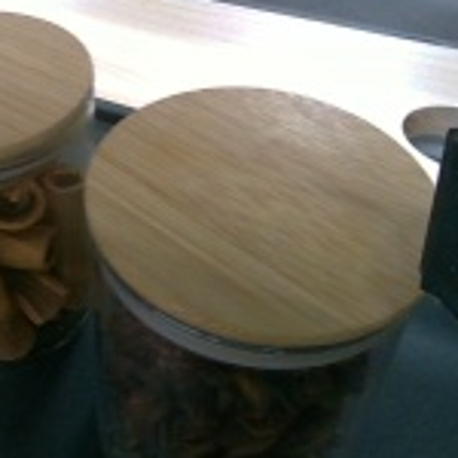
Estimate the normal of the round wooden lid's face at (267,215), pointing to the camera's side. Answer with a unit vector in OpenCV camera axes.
(0.13, -0.67, -0.73)
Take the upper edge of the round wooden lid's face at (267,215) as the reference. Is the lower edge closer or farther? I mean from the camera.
closer
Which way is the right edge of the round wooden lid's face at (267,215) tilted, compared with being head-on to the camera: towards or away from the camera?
away
